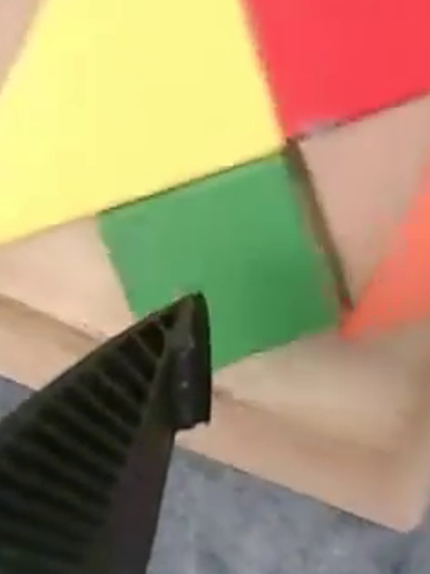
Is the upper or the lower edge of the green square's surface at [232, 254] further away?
the lower edge
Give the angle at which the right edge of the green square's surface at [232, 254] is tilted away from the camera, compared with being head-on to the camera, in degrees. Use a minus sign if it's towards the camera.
7
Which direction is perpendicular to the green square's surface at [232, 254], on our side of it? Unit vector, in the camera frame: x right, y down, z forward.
[0.10, 0.32, -0.94]
